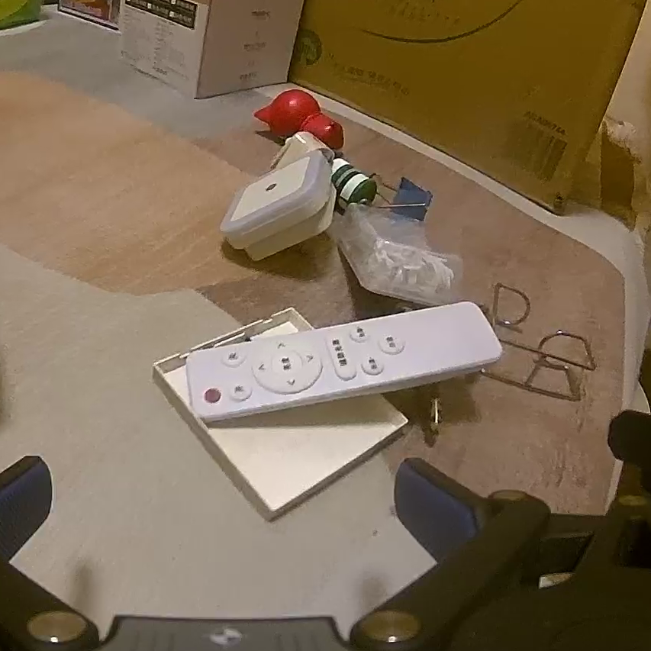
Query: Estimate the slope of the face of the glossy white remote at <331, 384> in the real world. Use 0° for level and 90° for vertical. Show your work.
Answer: Normal (right, down, forward): x=0.04, y=-0.62, z=-0.78
Up: x=0.28, y=-0.70, z=-0.66
Result: 16 degrees
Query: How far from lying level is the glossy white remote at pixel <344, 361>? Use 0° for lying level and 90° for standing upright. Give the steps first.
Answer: Ends: right <498, 328>; left <188, 391>
Axis, left to right (right, down, forward): x=0.96, y=-0.18, z=0.20
Up: x=0.28, y=-0.70, z=-0.66
Result: 15 degrees
